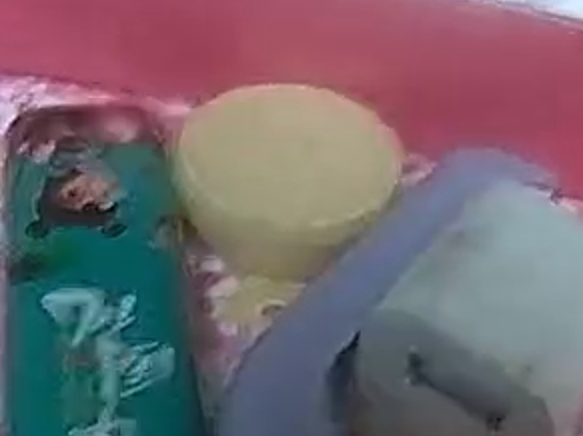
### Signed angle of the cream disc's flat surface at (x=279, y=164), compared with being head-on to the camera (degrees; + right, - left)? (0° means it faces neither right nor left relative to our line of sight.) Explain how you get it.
Normal (right, down, forward): [0.08, -0.69, -0.72]
Result: 5

